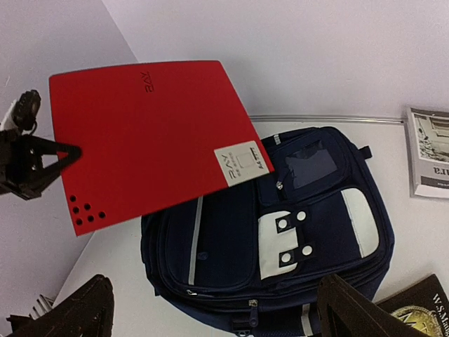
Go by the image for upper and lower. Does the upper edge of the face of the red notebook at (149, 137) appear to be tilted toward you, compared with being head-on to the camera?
no
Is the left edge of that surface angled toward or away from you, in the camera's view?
toward
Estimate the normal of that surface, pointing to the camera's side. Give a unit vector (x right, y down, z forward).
x=0.41, y=-0.36, z=-0.84
